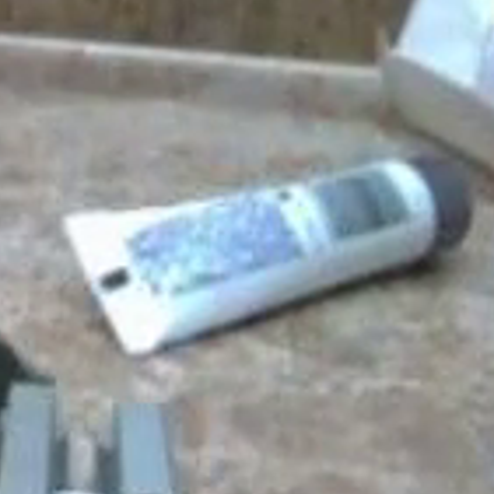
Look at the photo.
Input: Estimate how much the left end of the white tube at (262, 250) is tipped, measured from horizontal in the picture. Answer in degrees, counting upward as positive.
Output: -15
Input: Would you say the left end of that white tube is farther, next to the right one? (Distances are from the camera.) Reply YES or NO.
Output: NO
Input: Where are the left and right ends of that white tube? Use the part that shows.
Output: (78, 299) and (470, 194)
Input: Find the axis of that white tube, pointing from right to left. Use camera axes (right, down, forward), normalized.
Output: [-0.77, 0.19, -0.60]
